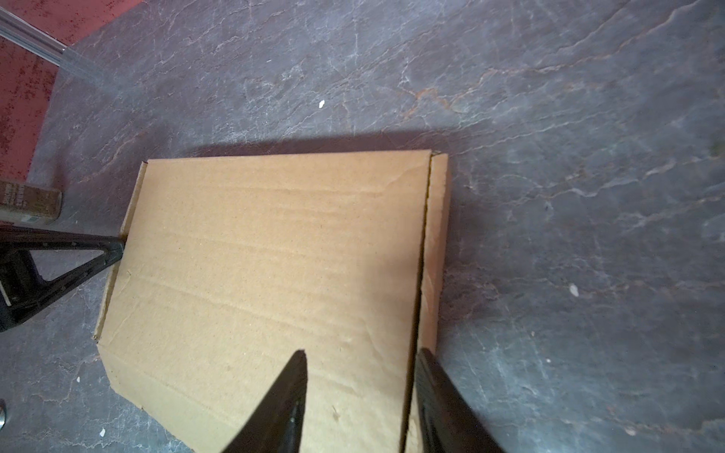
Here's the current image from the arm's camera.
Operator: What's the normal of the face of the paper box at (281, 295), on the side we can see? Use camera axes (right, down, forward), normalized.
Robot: x=-0.37, y=-0.18, z=-0.91
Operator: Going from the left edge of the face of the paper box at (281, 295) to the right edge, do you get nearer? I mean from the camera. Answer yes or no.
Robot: yes
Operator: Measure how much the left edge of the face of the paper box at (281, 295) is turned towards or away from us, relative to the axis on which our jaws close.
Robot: away from us by 23°
